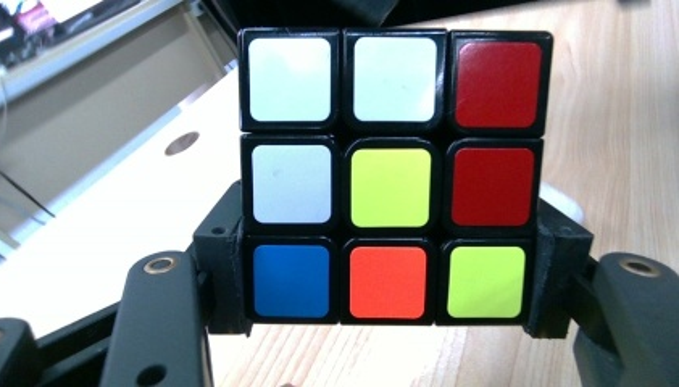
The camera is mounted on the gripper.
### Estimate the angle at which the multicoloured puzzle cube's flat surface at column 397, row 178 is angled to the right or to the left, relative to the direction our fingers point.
left by 3 degrees

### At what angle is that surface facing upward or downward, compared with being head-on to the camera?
down by 7 degrees

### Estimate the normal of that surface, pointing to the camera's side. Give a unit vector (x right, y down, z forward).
x=-0.04, y=0.16, z=-0.99

